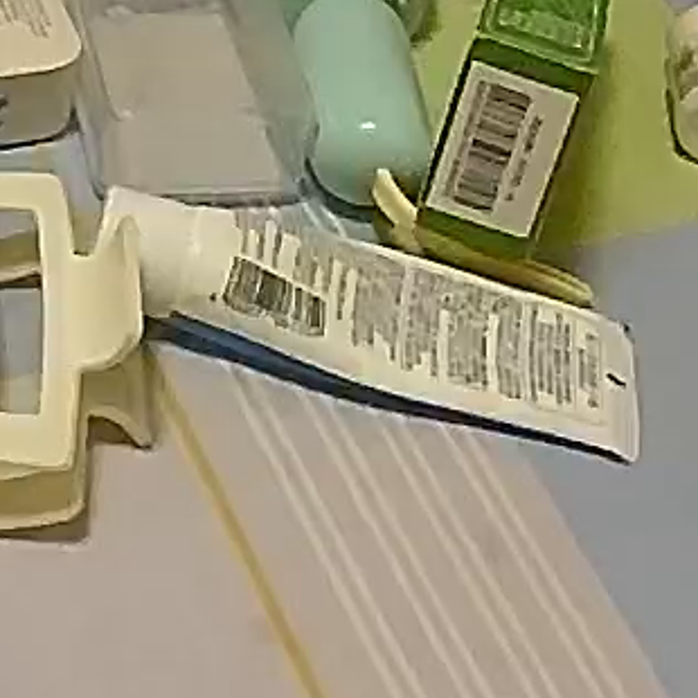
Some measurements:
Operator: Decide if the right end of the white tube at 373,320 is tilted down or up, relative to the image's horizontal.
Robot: down
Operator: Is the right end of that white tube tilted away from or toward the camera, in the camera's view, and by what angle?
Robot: away from the camera by 18 degrees
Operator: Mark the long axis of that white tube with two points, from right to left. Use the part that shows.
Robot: 651,399 and 94,244
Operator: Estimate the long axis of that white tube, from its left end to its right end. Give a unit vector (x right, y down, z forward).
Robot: [0.92, 0.25, 0.30]
